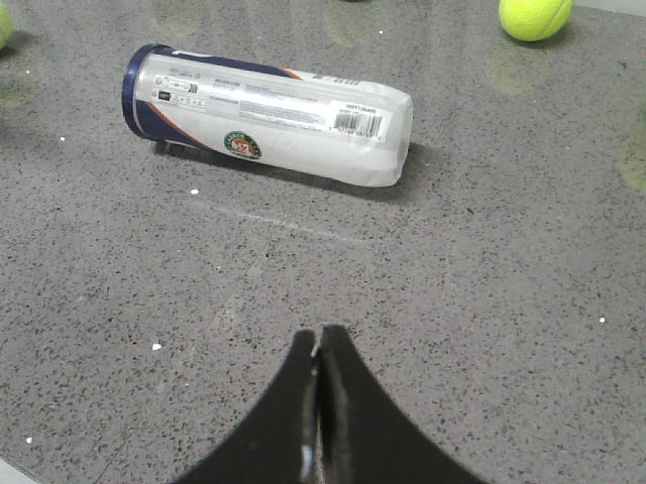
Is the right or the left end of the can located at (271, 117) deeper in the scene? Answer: The left end
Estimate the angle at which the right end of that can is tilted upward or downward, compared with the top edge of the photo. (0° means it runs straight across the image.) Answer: 12° downward
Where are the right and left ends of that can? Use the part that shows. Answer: (408, 146) and (122, 86)
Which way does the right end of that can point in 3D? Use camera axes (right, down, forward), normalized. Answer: (0.95, 0.25, -0.21)
